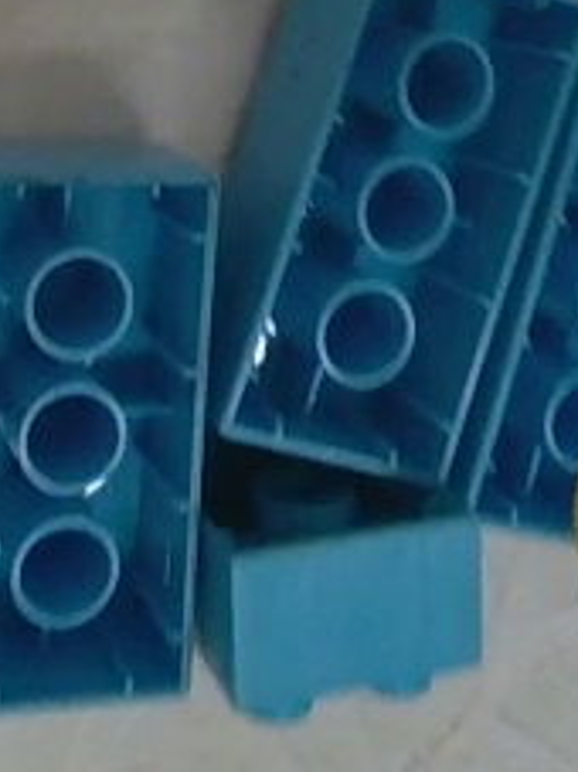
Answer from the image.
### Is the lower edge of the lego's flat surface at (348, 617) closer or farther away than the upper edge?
farther away

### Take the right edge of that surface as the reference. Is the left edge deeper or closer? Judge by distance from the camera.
closer

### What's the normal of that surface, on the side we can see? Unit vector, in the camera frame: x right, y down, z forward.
[0.41, 0.41, -0.81]

